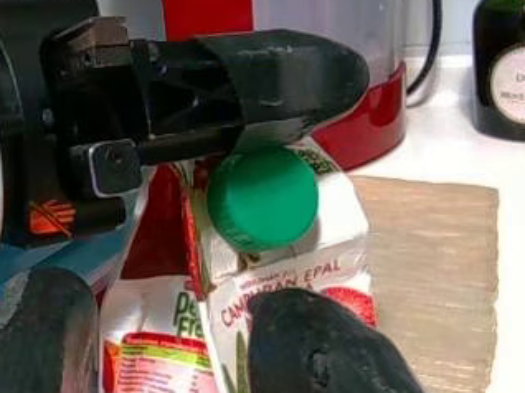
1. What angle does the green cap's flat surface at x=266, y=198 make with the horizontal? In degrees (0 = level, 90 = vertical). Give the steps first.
Normal (right, down, forward): [0.51, -0.14, -0.85]
Up: [-0.05, -0.94, -0.33]
Result: 67 deg
